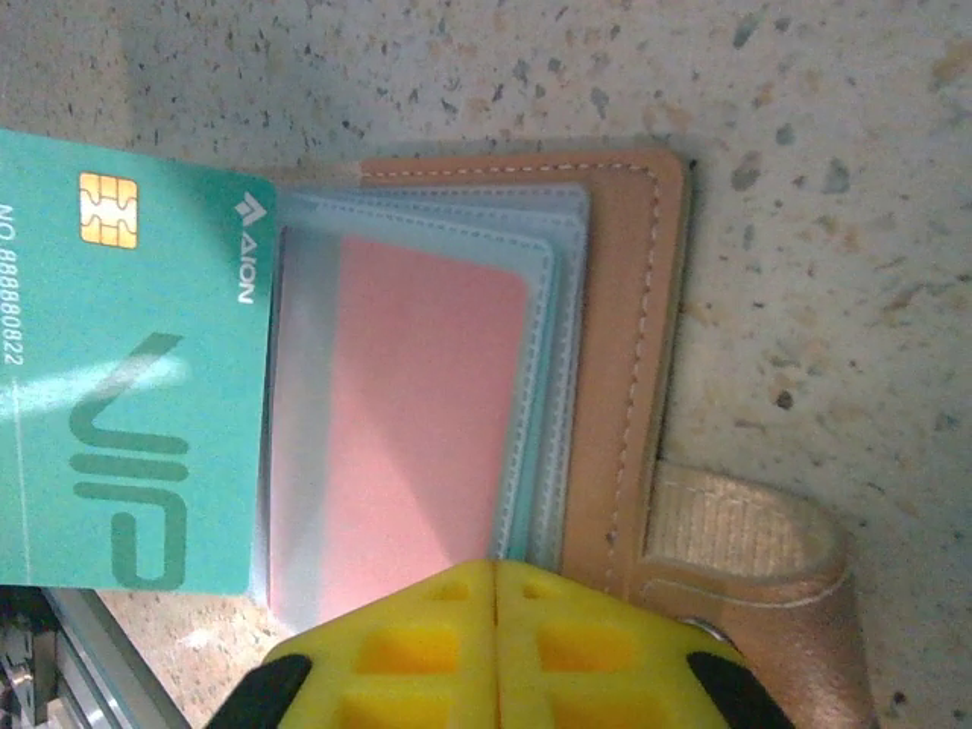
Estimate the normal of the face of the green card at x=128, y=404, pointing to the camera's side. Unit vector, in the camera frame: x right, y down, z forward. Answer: x=0.07, y=0.30, z=-0.95
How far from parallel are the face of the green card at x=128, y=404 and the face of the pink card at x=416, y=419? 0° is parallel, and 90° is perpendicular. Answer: 40°
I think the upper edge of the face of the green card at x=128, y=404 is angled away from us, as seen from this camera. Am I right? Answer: No
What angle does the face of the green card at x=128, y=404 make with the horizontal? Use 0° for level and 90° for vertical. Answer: 45°
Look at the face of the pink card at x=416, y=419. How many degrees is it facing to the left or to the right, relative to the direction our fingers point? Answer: 36° left
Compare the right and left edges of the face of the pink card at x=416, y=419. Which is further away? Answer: Left
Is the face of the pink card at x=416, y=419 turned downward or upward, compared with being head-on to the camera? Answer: Down
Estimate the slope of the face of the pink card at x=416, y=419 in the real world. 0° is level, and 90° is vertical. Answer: 4°
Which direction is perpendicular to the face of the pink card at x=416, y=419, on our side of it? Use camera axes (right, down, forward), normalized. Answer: x=-0.58, y=0.11, z=-0.81
